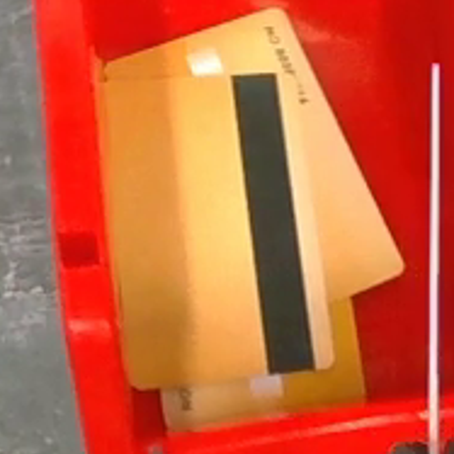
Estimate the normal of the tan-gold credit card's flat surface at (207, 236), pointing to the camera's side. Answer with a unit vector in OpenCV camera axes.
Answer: [0.09, -0.31, -0.95]
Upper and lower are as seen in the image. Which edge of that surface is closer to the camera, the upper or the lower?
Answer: lower
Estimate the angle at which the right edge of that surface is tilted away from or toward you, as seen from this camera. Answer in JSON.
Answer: {"direction": "away", "degrees": 4}
